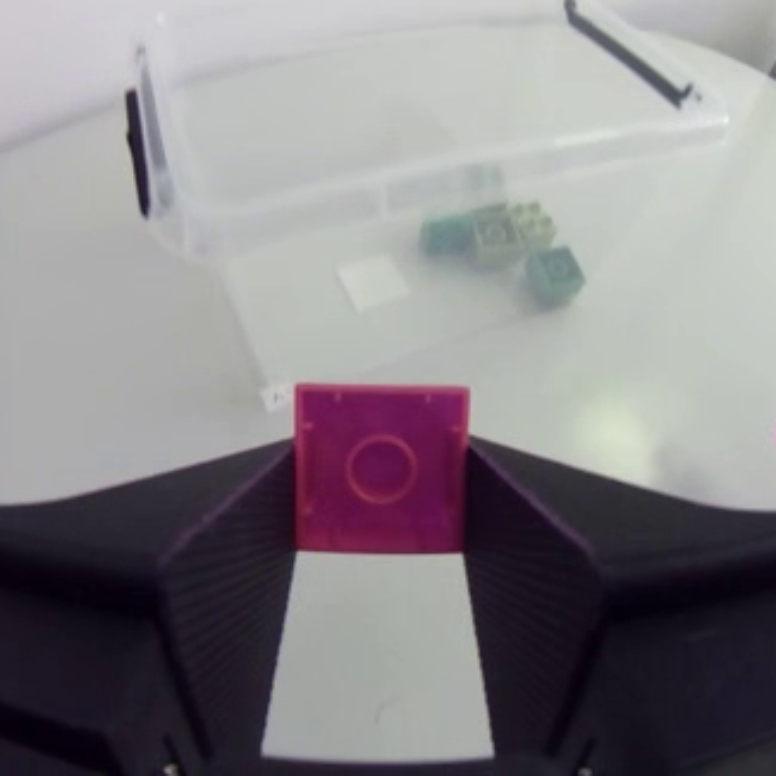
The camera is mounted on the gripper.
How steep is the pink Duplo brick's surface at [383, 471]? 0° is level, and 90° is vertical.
29 degrees
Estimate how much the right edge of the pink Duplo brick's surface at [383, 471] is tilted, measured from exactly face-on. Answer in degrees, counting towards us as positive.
0
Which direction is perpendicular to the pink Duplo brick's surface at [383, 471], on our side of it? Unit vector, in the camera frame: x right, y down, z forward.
[0.01, 0.03, -1.00]
